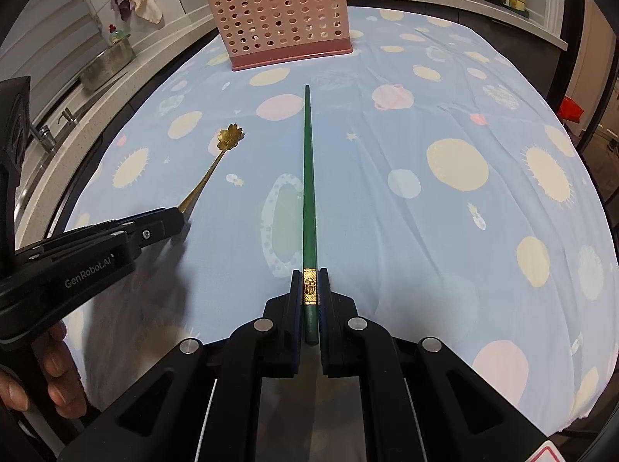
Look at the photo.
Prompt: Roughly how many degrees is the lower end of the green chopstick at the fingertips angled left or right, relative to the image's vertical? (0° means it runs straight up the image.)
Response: Right by 1°

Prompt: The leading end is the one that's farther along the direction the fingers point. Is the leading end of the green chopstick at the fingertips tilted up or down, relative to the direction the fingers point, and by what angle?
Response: Up by 43°

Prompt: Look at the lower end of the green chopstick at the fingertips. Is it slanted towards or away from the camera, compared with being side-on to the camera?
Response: Towards

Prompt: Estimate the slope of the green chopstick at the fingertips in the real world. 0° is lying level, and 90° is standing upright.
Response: 2°

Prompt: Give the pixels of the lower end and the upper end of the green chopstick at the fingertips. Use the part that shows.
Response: column 312, row 345 and column 307, row 84

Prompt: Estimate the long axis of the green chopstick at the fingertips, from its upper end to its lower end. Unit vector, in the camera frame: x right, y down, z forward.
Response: x=0.02, y=0.87, z=-0.49

